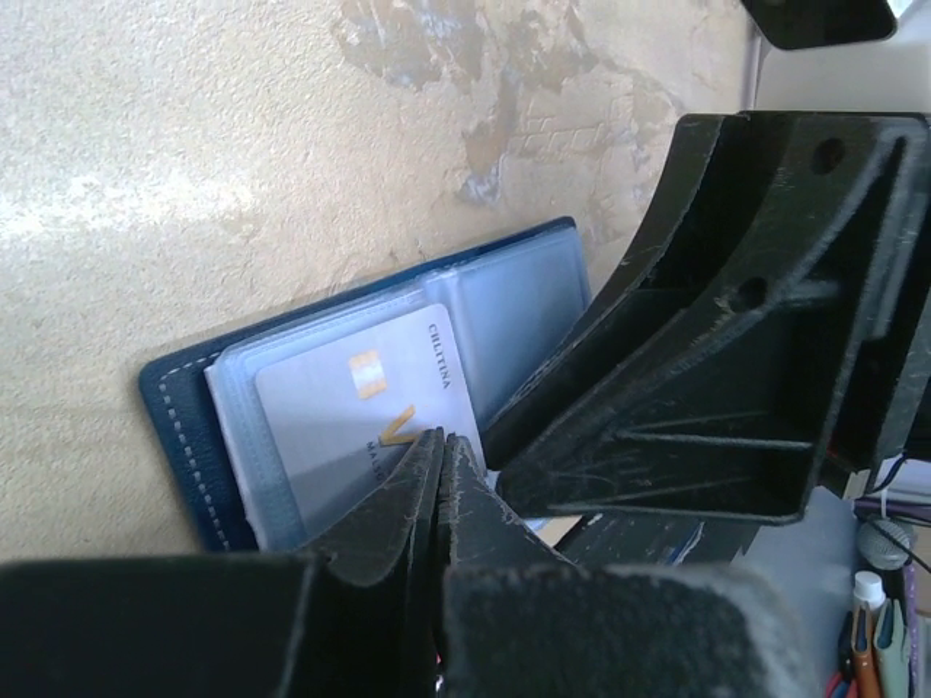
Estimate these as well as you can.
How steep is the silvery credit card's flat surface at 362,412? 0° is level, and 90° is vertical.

7 degrees

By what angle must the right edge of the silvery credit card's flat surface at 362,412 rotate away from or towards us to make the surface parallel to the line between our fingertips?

turn it 38 degrees towards us

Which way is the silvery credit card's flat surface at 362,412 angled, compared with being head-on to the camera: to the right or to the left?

right

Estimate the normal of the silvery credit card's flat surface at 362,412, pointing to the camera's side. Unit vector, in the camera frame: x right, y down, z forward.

(0.62, 0.02, -0.78)

